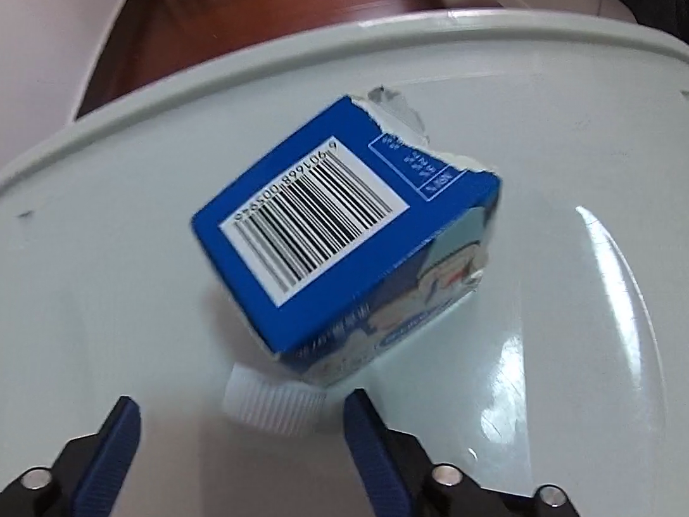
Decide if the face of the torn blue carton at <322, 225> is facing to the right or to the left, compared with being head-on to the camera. To the left.
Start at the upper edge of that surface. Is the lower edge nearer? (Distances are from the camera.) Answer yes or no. Yes.
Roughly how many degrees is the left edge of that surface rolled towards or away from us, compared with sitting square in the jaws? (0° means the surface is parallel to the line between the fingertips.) 22 degrees away from us.
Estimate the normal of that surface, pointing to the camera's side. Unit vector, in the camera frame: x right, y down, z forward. x=-0.13, y=-0.40, z=-0.91
